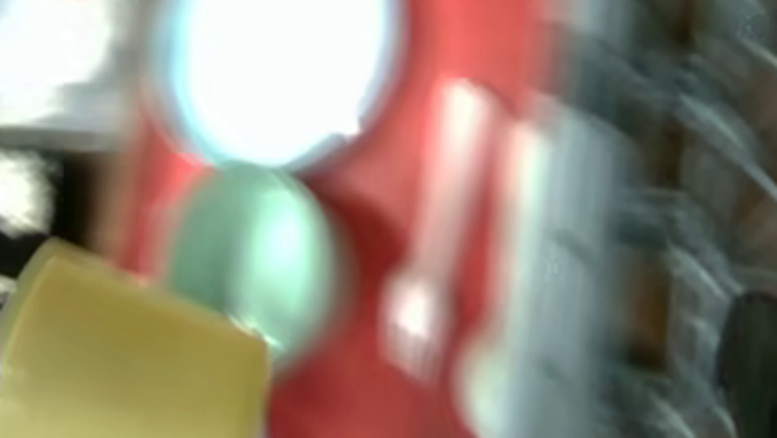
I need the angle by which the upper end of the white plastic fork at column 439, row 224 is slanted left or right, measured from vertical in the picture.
14° right.
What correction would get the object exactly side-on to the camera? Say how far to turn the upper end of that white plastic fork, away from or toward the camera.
Turn it 4° away from the camera.
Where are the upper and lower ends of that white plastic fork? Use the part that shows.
column 474, row 82 and column 401, row 375
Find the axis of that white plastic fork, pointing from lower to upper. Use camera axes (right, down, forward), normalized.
[0.26, -0.96, -0.07]
